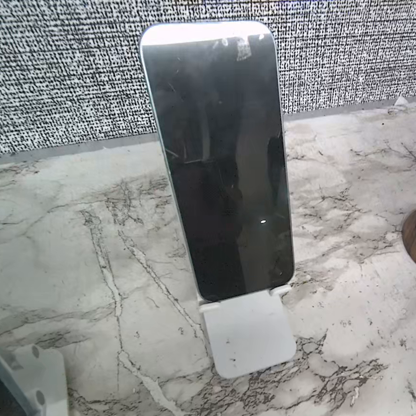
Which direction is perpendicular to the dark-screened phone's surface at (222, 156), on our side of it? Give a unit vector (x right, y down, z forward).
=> (0.13, 0.20, -0.97)
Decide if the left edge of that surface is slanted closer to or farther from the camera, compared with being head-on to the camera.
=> closer
